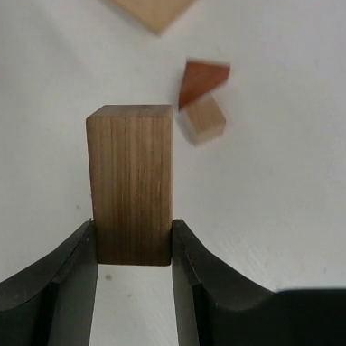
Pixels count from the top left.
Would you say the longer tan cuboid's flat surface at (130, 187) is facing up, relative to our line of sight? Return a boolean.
False
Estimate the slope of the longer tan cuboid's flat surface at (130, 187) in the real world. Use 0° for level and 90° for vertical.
32°.
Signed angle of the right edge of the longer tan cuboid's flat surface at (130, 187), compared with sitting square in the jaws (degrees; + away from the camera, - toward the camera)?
-2
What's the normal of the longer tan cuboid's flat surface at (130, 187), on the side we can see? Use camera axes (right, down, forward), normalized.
[0.03, 0.25, -0.97]
